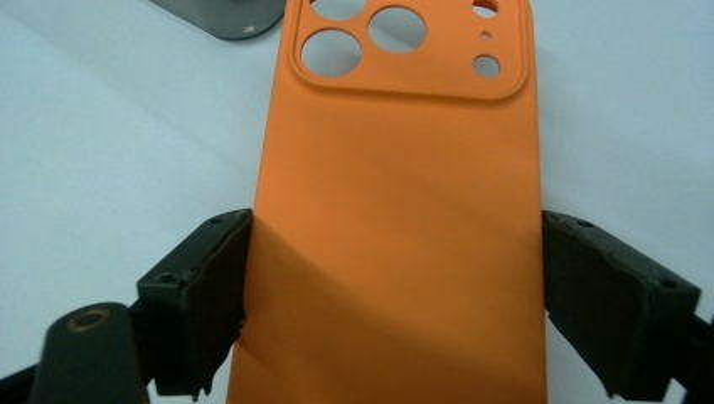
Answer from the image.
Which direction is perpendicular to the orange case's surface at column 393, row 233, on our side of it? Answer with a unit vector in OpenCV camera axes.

(-0.02, -0.19, -0.98)

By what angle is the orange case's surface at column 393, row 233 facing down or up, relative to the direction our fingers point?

29 degrees up

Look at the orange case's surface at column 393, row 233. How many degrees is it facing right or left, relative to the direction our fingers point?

2 degrees left

